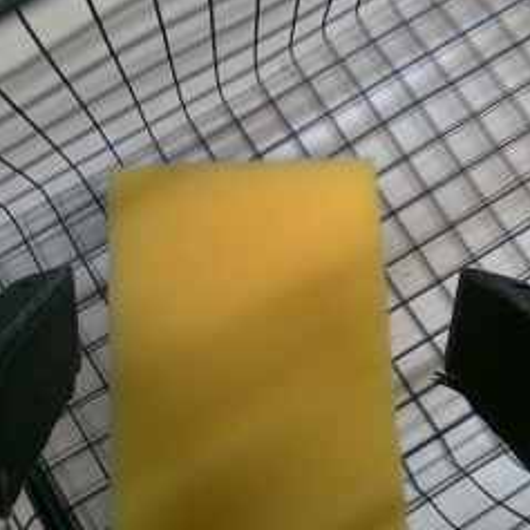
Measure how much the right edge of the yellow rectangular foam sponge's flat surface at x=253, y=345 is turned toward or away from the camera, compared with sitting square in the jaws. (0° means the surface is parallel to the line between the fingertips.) Toward the camera by 1 deg.
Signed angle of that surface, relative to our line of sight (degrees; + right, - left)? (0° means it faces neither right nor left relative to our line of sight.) 3
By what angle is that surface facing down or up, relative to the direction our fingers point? Up by 25 deg.
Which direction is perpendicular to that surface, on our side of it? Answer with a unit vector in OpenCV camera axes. (0.07, -0.13, -0.99)
